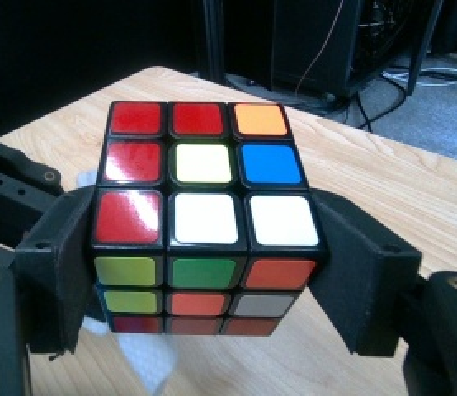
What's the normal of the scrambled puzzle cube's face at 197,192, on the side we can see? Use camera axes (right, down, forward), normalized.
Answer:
(0.14, -0.62, -0.77)
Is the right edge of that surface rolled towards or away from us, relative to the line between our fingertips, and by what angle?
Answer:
1° towards us.
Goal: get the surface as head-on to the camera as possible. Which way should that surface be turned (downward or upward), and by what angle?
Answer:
Turn it 39° downward.
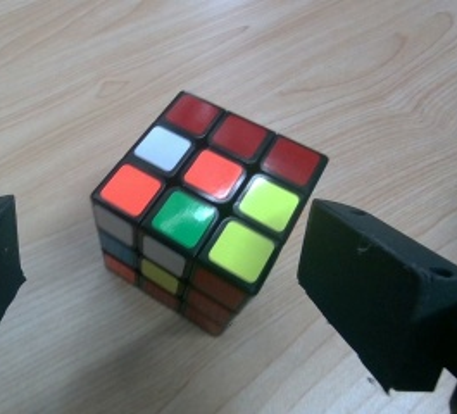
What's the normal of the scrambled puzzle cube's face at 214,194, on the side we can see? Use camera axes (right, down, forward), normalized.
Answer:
(0.20, -0.49, -0.85)
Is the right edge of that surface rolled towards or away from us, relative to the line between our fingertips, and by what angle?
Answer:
2° towards us.
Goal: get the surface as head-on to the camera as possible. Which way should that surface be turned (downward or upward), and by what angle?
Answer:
Turn it 32° downward.
